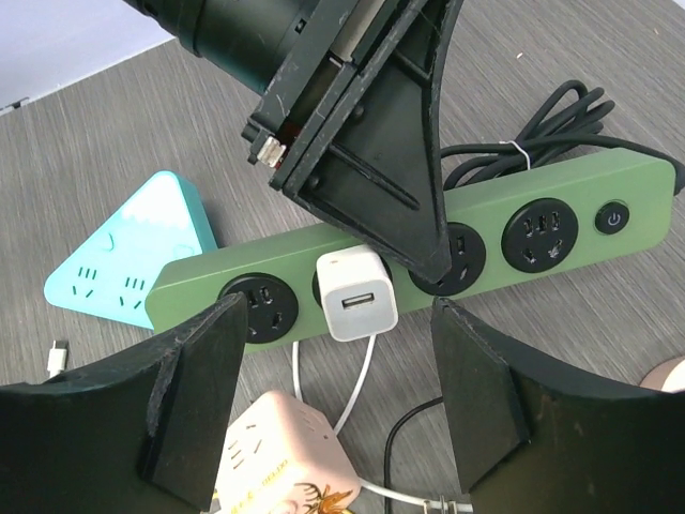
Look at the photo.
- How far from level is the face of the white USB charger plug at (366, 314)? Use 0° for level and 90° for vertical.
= 48 deg.
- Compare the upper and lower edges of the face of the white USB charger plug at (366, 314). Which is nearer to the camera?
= Upper.
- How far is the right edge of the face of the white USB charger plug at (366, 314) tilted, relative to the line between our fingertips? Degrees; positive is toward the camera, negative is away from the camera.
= -4
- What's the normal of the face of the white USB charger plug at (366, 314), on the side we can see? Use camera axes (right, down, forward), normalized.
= [0.07, 0.41, -0.91]
